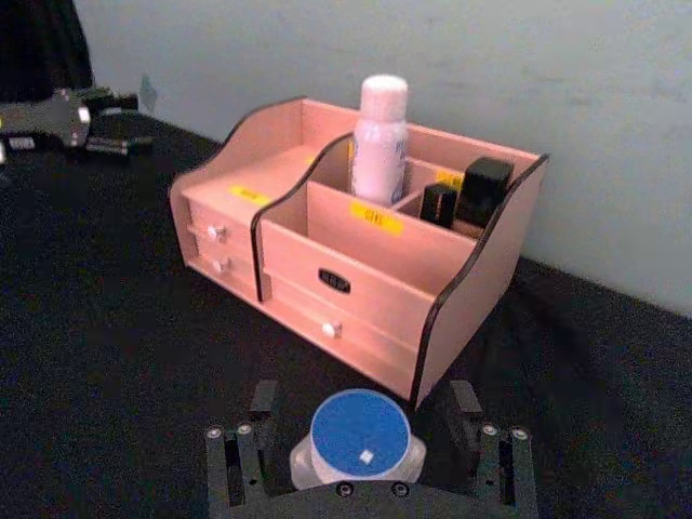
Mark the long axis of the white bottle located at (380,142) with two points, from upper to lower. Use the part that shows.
(383,75) and (377,205)
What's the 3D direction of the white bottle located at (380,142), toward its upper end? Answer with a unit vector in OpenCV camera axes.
(0.01, -0.86, -0.51)
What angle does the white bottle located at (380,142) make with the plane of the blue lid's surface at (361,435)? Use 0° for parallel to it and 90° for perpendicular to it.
84 degrees.
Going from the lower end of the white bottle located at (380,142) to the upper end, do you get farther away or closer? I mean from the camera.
Closer.
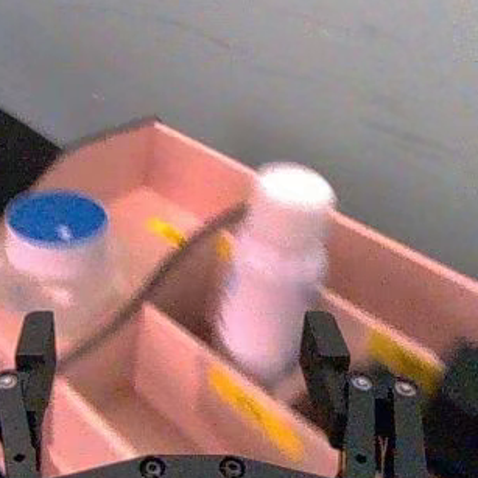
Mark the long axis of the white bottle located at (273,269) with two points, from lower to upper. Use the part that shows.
(246,379) and (299,165)
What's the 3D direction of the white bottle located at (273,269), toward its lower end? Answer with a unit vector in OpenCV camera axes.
(-0.19, 0.85, 0.49)
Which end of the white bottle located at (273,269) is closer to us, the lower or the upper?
Upper.
